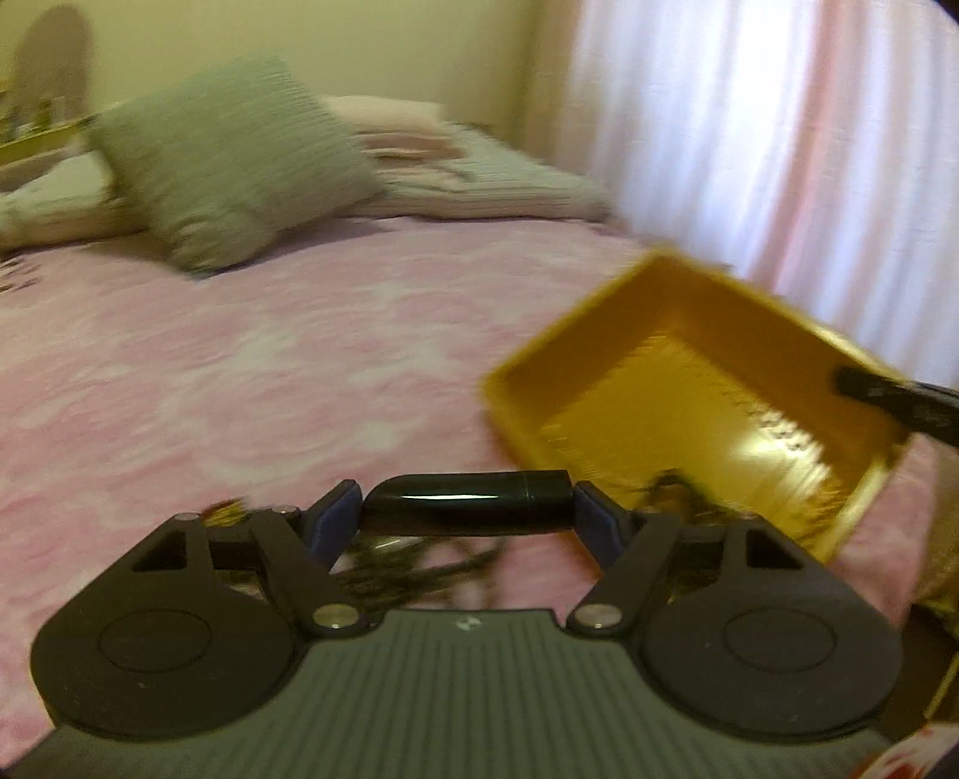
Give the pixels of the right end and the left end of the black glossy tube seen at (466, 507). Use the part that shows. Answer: (575, 500) and (358, 509)
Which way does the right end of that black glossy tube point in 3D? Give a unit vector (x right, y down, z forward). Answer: [1.00, -0.05, 0.01]
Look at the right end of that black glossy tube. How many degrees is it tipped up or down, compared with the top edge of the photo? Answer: Up by 2 degrees
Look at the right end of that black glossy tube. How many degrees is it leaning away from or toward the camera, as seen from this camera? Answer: Toward the camera by 2 degrees
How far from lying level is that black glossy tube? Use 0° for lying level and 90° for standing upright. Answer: 13 degrees
